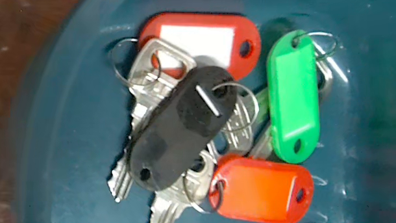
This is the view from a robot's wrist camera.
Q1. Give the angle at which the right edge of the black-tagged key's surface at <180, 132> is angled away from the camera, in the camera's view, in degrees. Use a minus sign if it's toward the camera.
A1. 30

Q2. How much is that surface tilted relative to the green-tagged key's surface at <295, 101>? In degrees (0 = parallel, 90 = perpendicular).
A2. 4 deg

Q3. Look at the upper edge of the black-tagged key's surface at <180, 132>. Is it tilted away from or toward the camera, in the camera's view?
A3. toward

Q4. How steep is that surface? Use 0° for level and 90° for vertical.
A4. 2 deg

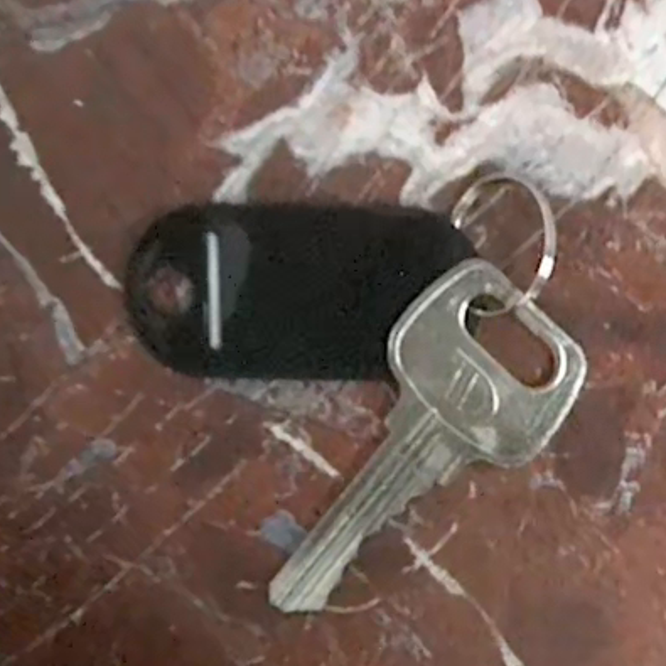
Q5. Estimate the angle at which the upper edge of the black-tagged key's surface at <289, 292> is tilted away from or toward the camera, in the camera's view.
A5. away by 6 deg

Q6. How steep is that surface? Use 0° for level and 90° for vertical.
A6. 1 deg

